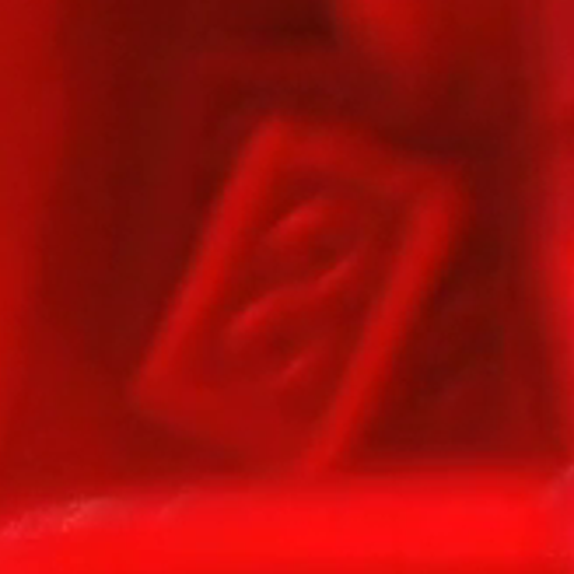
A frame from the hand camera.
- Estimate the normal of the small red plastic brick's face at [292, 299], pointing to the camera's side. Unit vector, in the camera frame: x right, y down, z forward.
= [-0.37, -0.24, -0.90]
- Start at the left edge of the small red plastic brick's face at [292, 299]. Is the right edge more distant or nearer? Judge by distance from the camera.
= Nearer.
